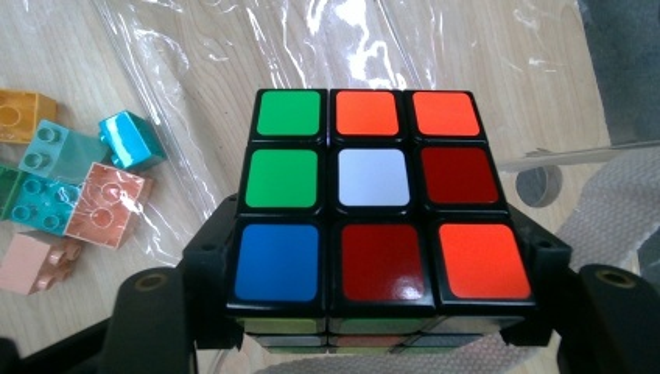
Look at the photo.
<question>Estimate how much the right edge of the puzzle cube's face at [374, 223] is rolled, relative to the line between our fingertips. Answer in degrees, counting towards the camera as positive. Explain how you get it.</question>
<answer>Normal (right, down, forward): (-0.01, -0.53, -0.85)
Line between the fingertips: (1.00, 0.01, 0.01)
Result: 1</answer>
